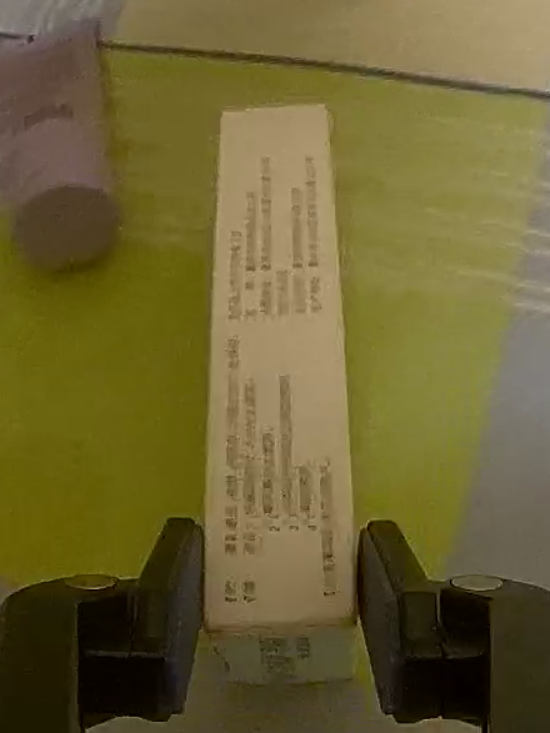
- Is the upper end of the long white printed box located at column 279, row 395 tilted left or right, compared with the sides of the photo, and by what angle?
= 0°.
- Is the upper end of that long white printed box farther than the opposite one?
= Yes.
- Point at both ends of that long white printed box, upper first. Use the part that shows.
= column 277, row 107 and column 282, row 683
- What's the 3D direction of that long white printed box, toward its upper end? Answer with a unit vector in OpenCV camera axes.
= [0.00, -0.82, 0.57]
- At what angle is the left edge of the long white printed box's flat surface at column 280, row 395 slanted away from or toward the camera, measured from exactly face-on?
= 3° away.
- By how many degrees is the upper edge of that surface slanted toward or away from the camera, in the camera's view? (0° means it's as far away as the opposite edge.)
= 33° away.
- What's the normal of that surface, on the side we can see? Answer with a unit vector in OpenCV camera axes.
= [-0.05, -0.57, -0.82]
